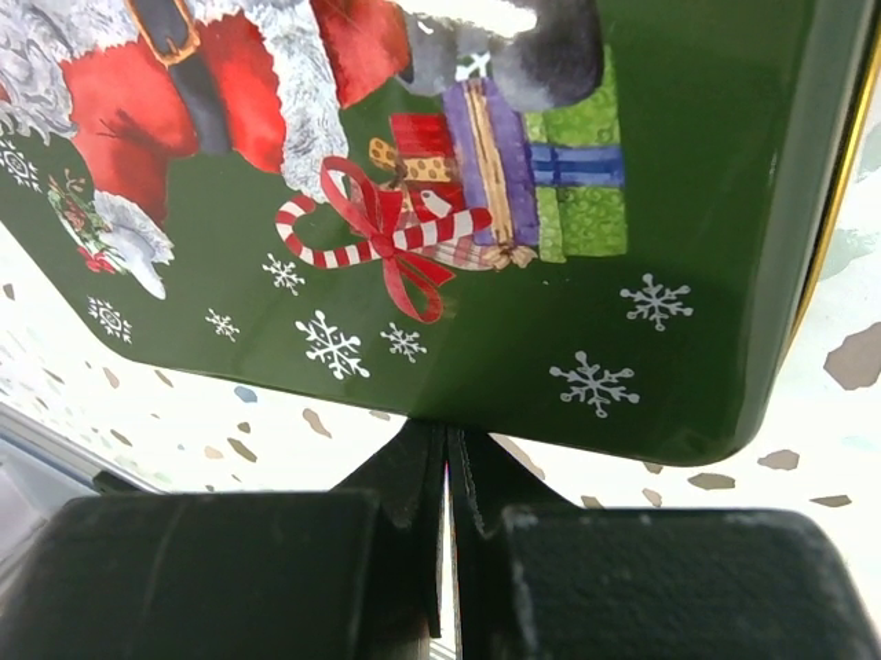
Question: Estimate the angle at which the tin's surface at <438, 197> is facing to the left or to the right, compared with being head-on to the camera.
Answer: 25° left

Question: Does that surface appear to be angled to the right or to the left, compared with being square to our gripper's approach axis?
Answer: left

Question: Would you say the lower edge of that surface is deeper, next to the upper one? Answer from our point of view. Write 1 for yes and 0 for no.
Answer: 1

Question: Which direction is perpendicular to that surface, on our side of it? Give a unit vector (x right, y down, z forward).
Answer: [-0.38, 0.63, -0.68]

